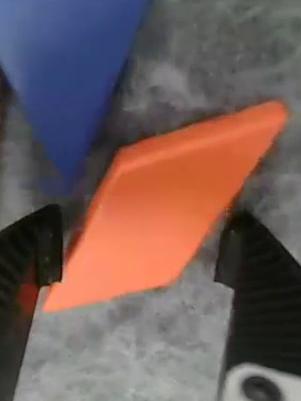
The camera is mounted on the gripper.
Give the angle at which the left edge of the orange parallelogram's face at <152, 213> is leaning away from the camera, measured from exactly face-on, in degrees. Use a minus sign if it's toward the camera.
-8
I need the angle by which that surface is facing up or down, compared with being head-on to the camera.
down by 39 deg
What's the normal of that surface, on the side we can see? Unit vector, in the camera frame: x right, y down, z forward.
x=0.11, y=0.60, z=-0.79
